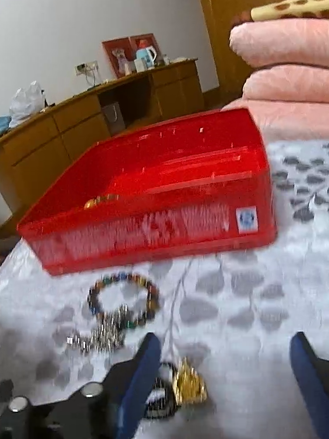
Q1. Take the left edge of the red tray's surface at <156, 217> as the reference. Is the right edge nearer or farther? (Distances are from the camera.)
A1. Nearer

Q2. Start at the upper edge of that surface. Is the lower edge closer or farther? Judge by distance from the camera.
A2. Farther

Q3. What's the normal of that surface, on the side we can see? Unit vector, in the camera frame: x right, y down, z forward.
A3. (-0.17, 0.57, -0.81)

